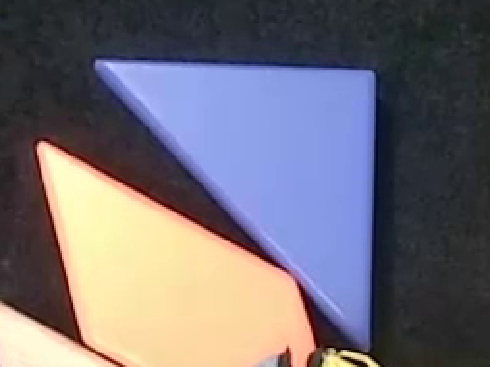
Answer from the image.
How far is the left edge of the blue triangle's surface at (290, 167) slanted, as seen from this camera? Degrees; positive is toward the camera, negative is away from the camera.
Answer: -2
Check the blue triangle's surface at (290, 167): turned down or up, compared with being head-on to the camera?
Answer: Up
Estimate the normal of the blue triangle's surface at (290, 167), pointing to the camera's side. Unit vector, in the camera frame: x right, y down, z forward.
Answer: [-0.09, -0.24, -0.97]
